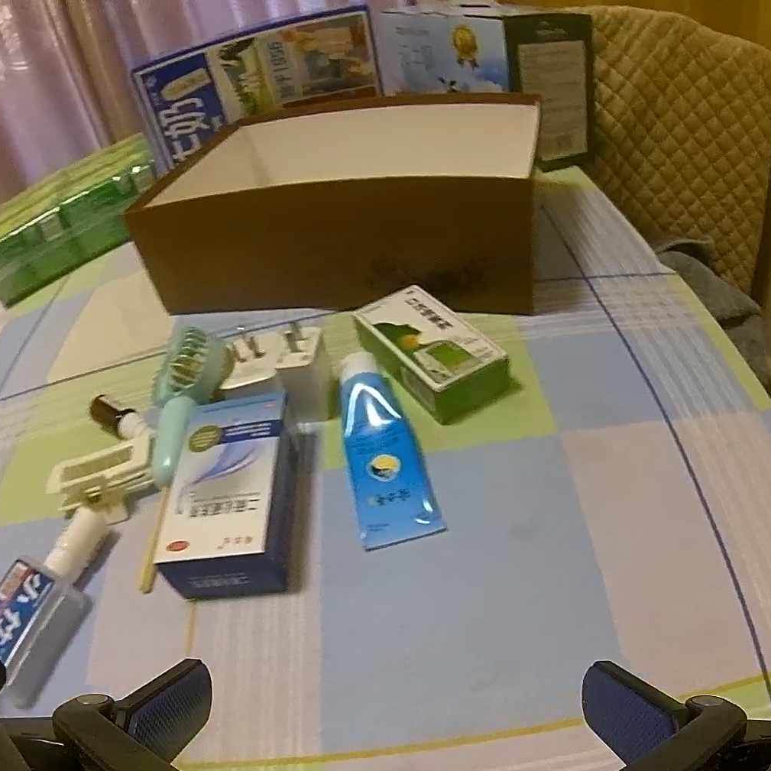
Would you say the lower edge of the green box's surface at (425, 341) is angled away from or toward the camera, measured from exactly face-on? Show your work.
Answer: Normal (right, down, forward): x=-0.18, y=-0.74, z=-0.65
Result: Toward
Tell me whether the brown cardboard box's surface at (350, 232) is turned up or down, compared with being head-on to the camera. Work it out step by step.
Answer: Normal (right, down, forward): x=-0.24, y=0.70, z=-0.68
Result: Down
